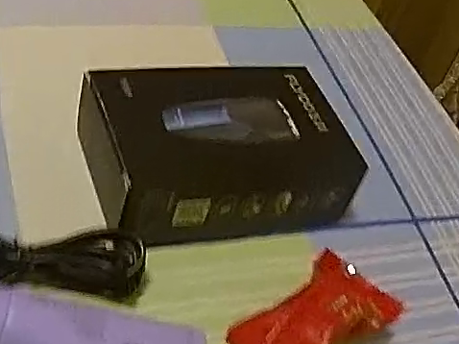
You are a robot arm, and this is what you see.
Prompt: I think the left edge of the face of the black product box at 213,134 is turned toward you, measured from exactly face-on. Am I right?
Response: Yep.

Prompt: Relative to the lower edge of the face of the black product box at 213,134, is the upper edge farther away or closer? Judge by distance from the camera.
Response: Farther away.

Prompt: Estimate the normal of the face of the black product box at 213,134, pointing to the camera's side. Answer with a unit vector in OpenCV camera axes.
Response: x=0.29, y=-0.66, z=-0.69

